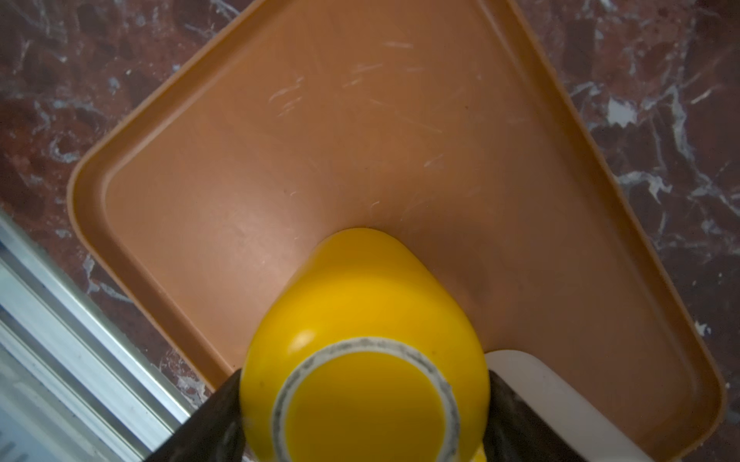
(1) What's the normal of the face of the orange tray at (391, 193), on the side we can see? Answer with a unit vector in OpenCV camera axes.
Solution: [0.07, 0.14, -0.99]
